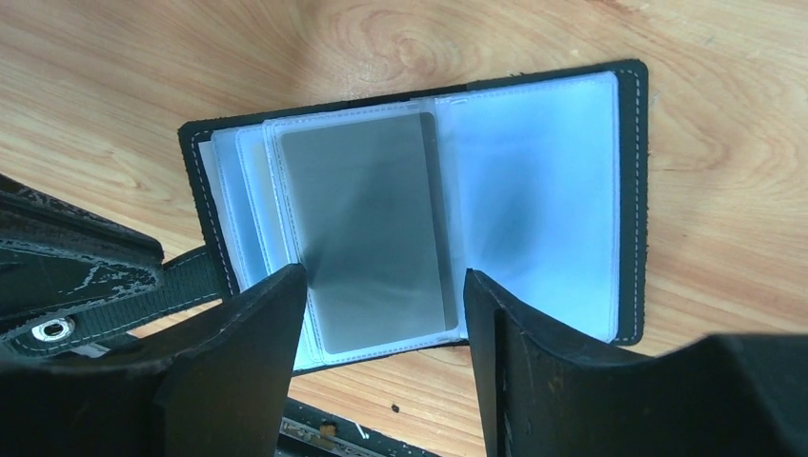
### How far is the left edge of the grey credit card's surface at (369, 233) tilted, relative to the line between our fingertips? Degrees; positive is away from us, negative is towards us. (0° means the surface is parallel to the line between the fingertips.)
-7

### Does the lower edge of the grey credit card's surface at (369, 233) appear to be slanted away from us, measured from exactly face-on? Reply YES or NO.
YES

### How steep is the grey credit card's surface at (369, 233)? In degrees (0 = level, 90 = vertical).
15 degrees

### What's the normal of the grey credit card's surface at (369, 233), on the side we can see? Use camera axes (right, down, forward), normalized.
x=0.11, y=0.26, z=-0.96

